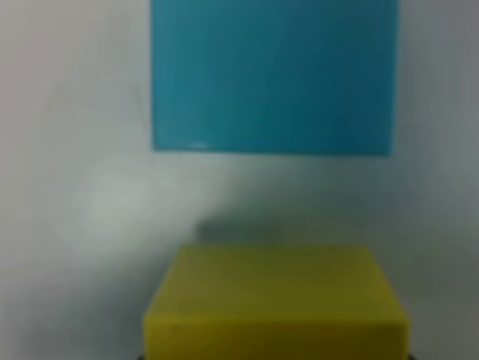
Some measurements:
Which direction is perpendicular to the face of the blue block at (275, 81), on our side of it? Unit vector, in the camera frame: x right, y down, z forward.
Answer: [-0.04, 0.00, -1.00]
